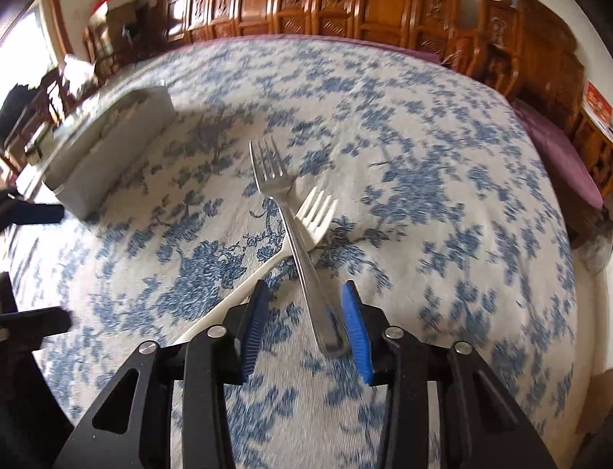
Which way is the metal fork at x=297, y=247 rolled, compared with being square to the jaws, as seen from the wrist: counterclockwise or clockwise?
counterclockwise
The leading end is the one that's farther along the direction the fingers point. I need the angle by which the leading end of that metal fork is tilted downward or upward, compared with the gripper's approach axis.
42° upward
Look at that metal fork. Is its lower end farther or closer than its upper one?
closer
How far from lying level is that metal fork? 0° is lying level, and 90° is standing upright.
1°
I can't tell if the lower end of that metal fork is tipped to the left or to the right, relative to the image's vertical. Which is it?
to the right
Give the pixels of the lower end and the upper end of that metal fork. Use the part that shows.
x=338, y=356 and x=258, y=137
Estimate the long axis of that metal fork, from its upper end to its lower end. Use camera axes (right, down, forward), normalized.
(0.32, 0.81, -0.49)
